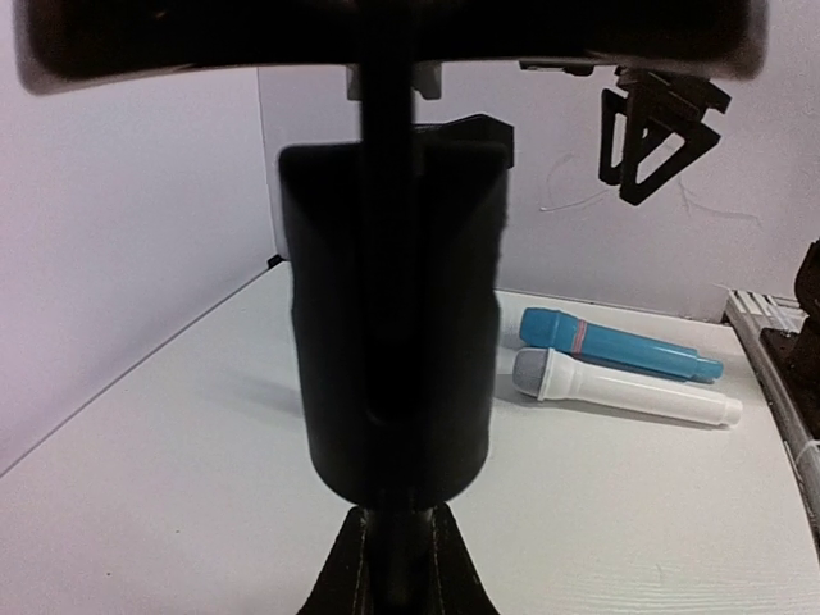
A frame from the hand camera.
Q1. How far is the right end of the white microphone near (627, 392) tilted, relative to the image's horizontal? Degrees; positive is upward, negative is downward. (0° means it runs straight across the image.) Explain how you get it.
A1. Ends: right (741, 413); left (513, 368)
Result: -11

